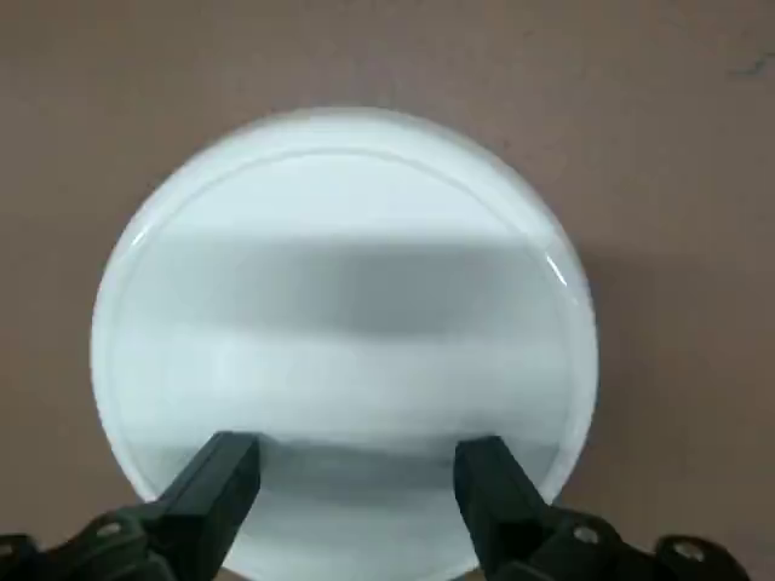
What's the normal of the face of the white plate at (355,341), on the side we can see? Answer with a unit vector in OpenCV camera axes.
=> x=-0.07, y=0.19, z=-0.98
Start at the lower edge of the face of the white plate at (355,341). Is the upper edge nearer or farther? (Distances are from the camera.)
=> Nearer
